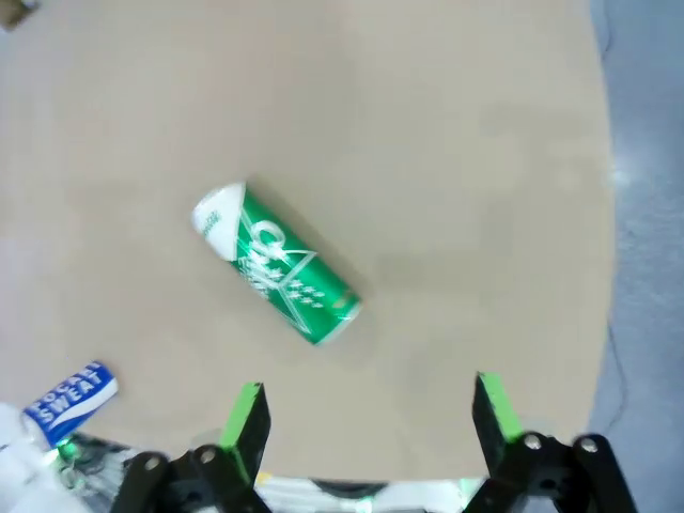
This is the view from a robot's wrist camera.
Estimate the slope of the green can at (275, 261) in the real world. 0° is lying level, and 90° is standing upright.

3 degrees

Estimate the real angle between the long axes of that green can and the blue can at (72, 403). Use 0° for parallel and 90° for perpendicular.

87 degrees

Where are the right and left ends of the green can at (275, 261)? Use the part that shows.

(345, 327) and (207, 194)

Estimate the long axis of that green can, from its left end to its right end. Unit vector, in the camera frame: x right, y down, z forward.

x=0.72, y=0.69, z=0.08

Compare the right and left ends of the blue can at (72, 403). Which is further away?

the right end

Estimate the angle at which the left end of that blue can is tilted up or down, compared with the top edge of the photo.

down by 39 degrees

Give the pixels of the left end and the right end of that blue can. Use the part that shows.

(34, 434) and (110, 372)

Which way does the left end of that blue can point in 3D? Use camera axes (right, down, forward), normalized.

x=-0.24, y=0.29, z=-0.93

